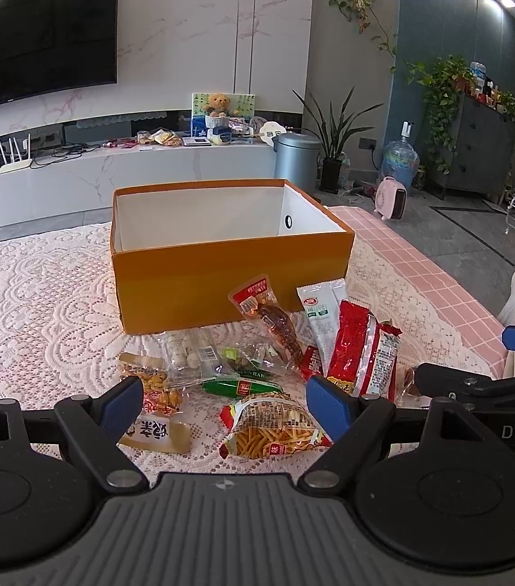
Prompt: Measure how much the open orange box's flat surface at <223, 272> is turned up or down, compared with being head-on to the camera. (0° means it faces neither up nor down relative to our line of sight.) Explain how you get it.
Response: Normal (right, down, forward): [0.35, 0.58, -0.73]
Result: 34 deg down.

